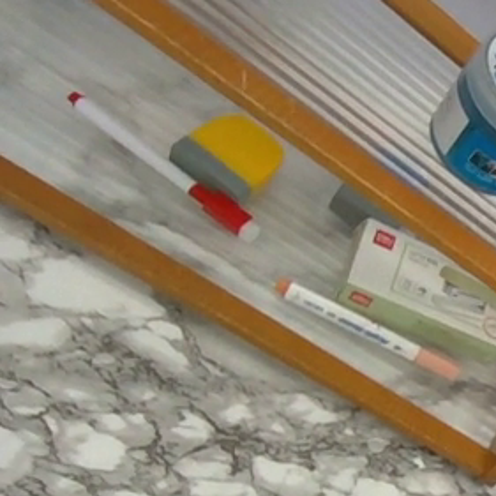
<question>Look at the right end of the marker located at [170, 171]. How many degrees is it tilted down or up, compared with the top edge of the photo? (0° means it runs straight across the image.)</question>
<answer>down by 37°</answer>
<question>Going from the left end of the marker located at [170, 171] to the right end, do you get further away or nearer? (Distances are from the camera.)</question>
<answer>nearer</answer>
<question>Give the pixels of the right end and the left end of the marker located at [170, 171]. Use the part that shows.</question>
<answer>[256, 235] and [68, 95]</answer>
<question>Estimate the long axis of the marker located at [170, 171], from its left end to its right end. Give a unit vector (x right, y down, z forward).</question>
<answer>[0.75, 0.63, -0.21]</answer>
